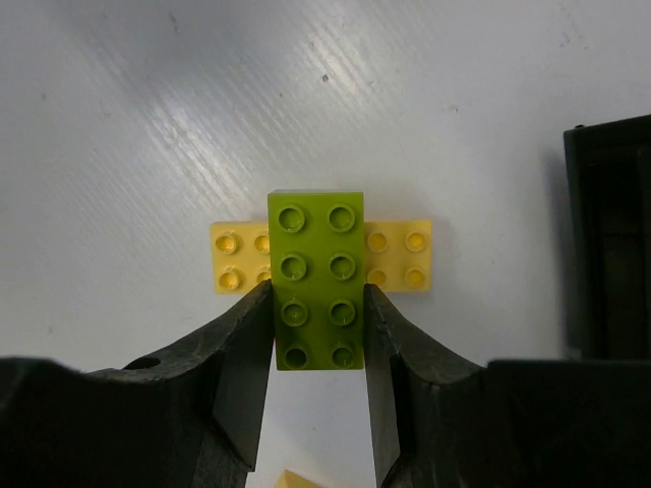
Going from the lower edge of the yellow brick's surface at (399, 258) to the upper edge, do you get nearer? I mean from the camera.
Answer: yes
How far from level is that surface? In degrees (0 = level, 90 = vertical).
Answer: 6°
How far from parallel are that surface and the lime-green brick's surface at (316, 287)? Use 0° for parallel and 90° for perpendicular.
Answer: 4°
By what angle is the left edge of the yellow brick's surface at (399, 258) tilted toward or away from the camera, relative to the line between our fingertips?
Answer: 4° toward the camera
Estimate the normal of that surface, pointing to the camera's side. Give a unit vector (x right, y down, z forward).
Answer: [0.05, 0.20, -0.98]
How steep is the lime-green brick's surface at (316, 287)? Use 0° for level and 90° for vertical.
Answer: 4°
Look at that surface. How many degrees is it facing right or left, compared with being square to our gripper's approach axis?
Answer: 2° right
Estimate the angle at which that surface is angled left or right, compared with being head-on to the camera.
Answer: 2° left
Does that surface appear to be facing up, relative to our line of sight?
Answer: no
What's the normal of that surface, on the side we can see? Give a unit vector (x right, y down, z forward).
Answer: [-0.01, 0.17, -0.99]
